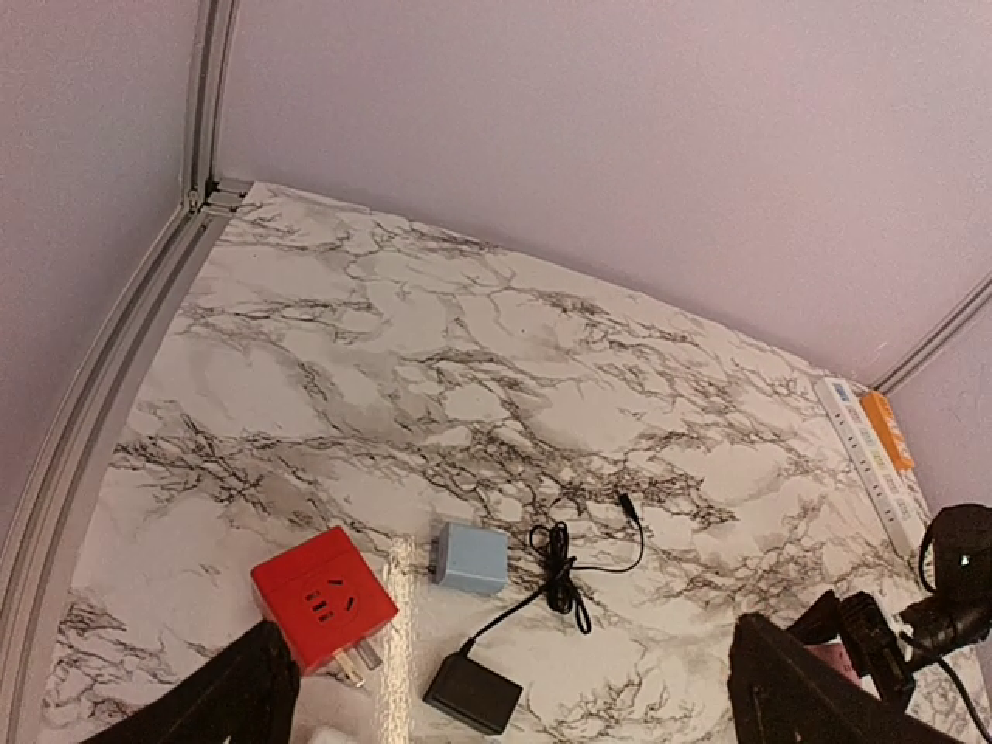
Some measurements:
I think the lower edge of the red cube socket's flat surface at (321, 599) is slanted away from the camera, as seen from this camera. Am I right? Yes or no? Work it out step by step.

Normal (right, down, forward): x=0.35, y=-0.62, z=-0.70
Result: no

